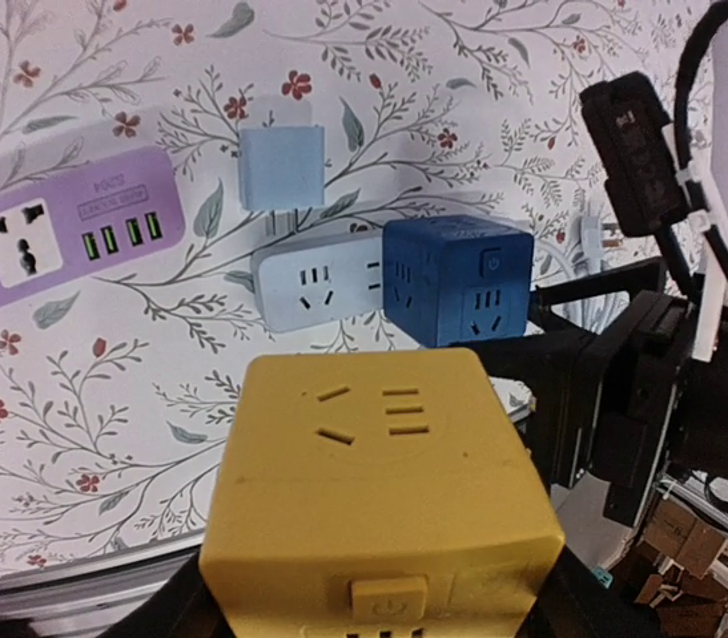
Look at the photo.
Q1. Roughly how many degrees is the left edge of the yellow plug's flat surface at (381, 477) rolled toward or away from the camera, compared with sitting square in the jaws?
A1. 1 degree away from the camera

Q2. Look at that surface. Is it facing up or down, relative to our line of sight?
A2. up

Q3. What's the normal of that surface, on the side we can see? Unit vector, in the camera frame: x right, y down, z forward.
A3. x=-0.03, y=-0.88, z=-0.47

